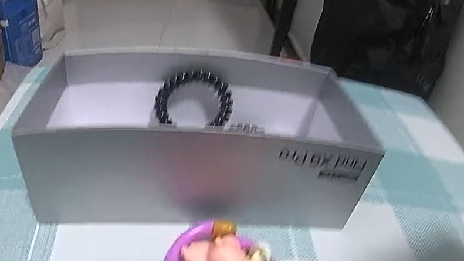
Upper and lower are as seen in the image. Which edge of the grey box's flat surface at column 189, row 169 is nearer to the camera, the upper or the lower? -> the upper edge
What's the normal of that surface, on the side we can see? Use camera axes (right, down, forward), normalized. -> x=0.10, y=0.56, z=-0.82
